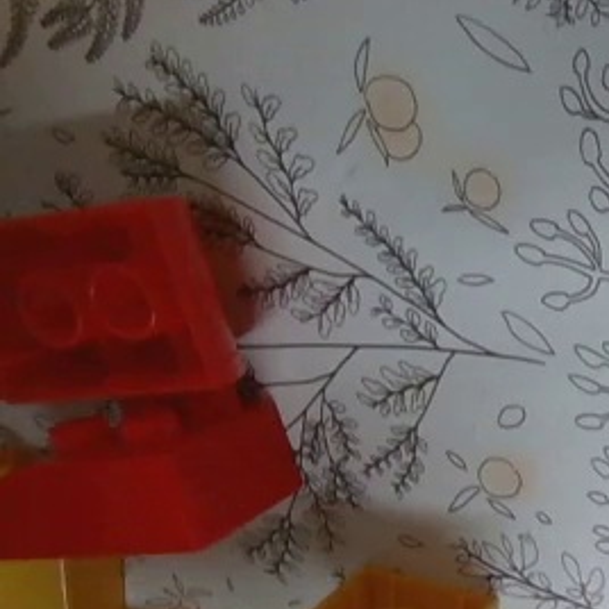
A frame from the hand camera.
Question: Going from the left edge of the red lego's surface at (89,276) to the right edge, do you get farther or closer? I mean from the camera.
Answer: Closer.

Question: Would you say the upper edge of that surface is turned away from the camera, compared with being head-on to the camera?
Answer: No.

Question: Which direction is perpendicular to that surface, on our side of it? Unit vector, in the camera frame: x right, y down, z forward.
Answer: x=-0.59, y=0.25, z=-0.77

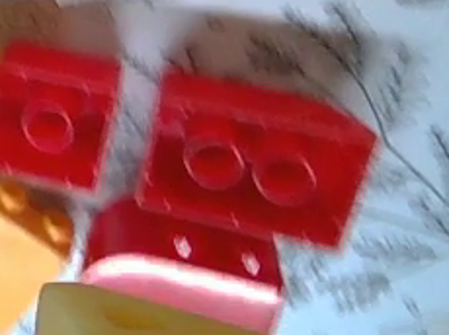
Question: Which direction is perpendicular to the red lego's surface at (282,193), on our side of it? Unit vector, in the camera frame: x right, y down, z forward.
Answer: x=0.02, y=0.44, z=-0.90

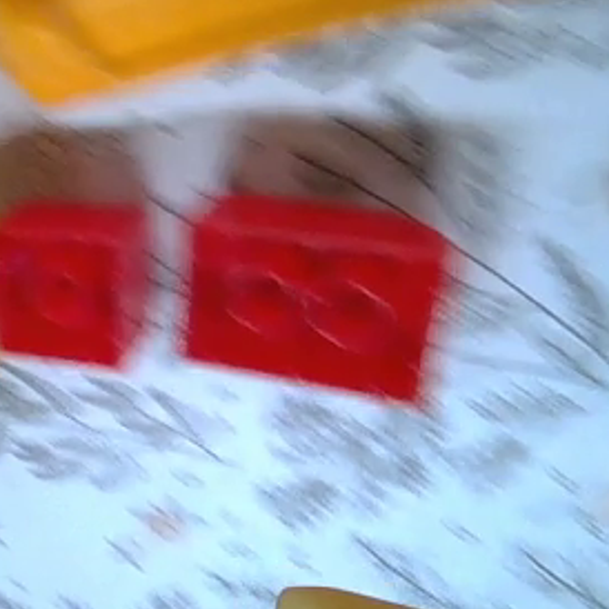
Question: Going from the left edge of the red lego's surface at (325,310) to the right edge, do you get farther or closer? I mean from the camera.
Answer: Closer.

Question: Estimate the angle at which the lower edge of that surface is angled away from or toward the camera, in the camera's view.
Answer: 22° away.

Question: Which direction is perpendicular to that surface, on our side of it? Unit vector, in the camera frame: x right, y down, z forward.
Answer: x=-0.16, y=0.36, z=-0.92

